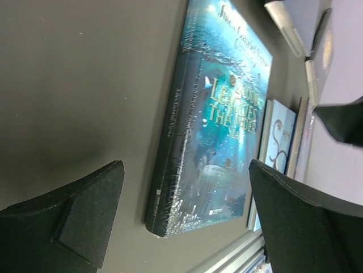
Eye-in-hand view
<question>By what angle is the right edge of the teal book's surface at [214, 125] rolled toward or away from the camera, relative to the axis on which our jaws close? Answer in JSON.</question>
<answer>{"direction": "away", "degrees": 49}</answer>
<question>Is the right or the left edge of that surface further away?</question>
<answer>The right edge.</answer>
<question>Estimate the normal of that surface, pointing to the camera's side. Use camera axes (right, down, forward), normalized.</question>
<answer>[0.73, 0.12, -0.67]</answer>
